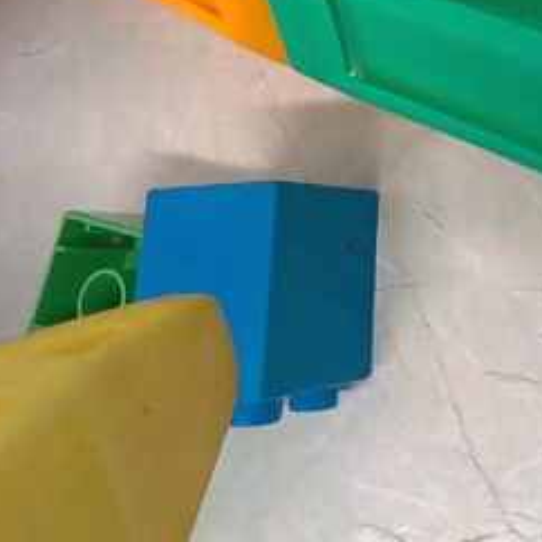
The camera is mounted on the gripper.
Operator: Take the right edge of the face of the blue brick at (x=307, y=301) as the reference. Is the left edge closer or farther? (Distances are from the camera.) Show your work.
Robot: Normal (right, down, forward): x=0.72, y=-0.01, z=-0.70
Result: closer
